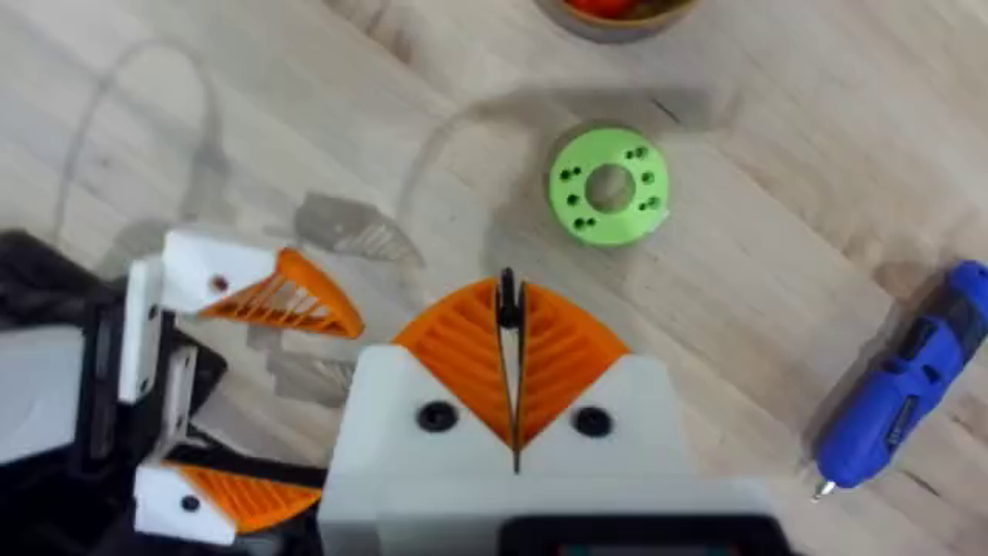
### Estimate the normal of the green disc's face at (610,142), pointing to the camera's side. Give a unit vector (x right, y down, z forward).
[-0.02, 0.24, -0.97]

